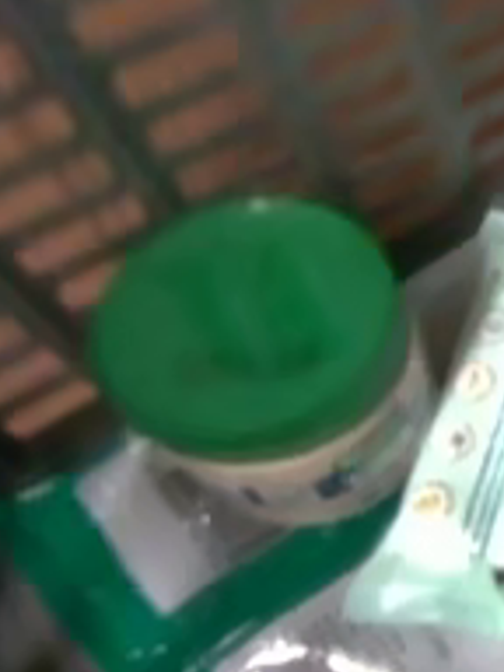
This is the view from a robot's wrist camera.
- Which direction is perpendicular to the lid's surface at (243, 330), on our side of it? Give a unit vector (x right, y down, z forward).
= (-0.23, -0.32, -0.92)
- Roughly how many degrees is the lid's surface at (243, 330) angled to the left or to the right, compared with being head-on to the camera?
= 15° left
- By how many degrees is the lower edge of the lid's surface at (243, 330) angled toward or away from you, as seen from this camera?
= 19° toward
